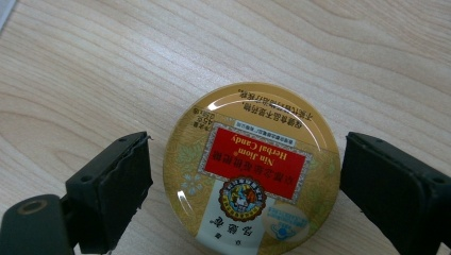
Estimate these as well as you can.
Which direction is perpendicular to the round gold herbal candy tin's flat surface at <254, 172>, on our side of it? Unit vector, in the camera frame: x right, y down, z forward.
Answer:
x=-0.01, y=-0.02, z=-1.00
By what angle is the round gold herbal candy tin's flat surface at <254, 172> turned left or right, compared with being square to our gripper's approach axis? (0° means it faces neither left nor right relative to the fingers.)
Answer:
Left by 1 deg.
